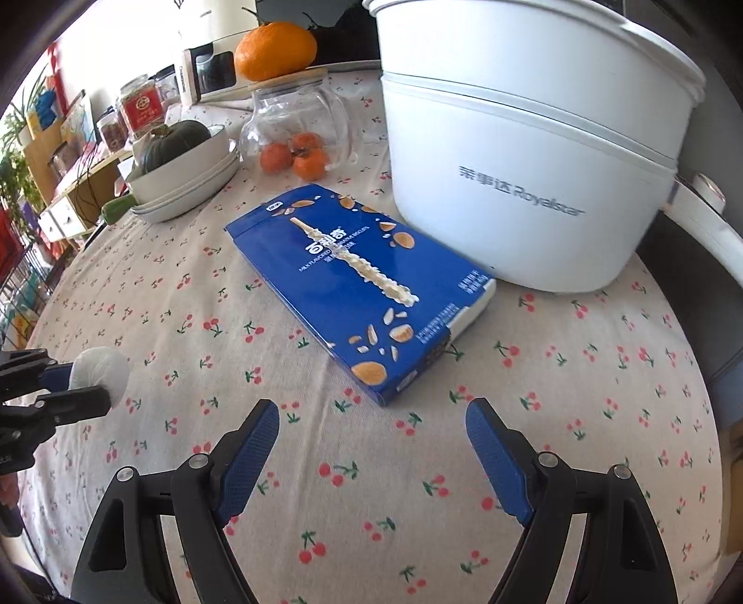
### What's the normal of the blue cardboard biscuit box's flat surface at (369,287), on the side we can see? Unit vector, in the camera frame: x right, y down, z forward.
x=-0.07, y=-0.63, z=-0.78

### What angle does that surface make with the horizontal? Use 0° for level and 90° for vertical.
0 degrees

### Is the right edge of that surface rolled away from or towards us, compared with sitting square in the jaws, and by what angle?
towards us by 4 degrees

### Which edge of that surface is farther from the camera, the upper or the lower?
the upper edge

